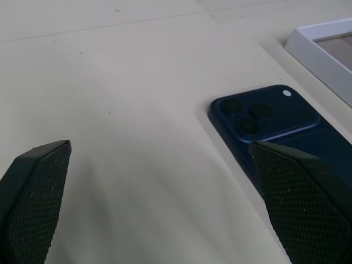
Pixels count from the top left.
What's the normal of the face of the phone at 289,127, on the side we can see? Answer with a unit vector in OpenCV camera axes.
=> x=0.24, y=-0.53, z=-0.81
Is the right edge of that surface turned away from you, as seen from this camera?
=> Yes.
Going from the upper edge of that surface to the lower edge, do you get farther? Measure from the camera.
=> No.
